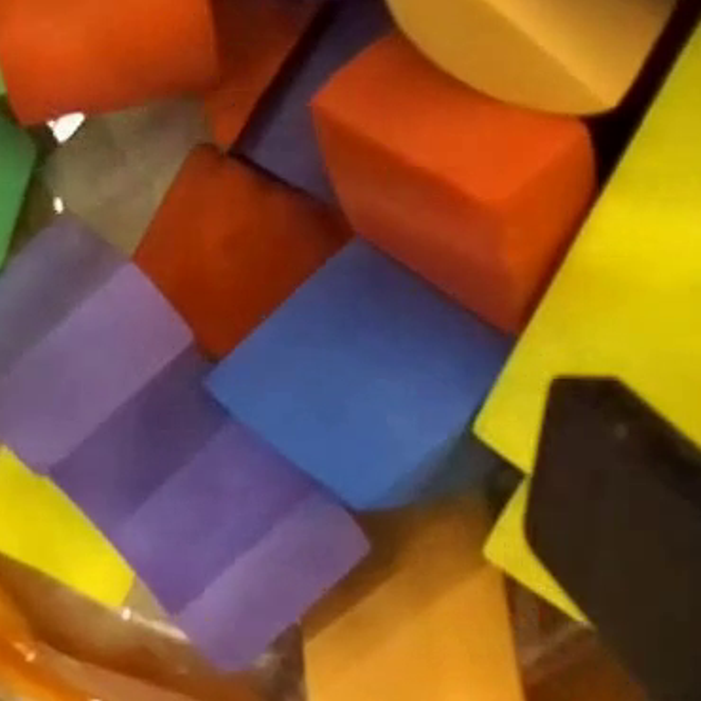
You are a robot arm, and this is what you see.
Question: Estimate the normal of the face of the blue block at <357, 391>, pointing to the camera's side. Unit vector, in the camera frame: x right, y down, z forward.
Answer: [-0.12, -0.39, -0.91]

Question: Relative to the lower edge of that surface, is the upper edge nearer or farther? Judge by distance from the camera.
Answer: Farther

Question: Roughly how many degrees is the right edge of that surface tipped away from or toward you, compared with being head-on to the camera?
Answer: Toward by 7 deg

